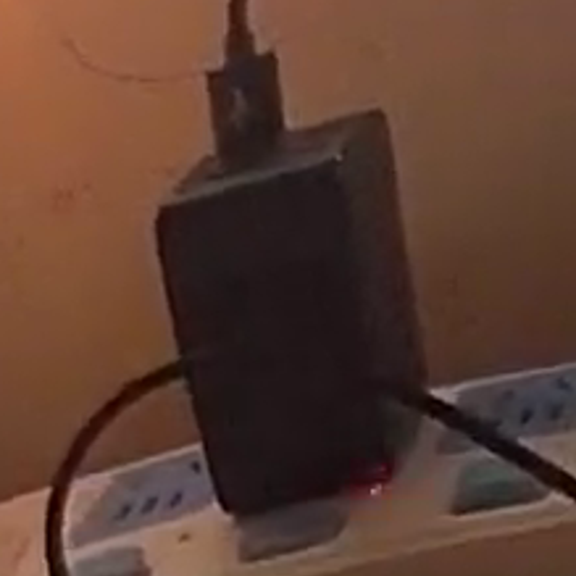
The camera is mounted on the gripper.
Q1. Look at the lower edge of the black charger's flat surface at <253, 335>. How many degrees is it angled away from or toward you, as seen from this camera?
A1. 20 degrees away from me.

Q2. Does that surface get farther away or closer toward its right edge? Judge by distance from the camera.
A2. Closer.

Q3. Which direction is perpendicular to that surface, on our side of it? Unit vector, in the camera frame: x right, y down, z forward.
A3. x=-0.14, y=0.31, z=-0.94

